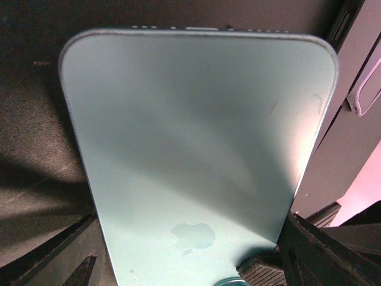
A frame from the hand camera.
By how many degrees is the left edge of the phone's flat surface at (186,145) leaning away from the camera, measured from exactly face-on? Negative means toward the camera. -5
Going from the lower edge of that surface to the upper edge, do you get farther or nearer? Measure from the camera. Nearer.
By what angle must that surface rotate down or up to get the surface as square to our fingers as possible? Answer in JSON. {"turn": "up", "degrees": 5}
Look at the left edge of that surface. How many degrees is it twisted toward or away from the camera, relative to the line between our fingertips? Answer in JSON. {"direction": "toward", "degrees": 6}
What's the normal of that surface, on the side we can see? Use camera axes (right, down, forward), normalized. (0.09, 0.51, -0.86)
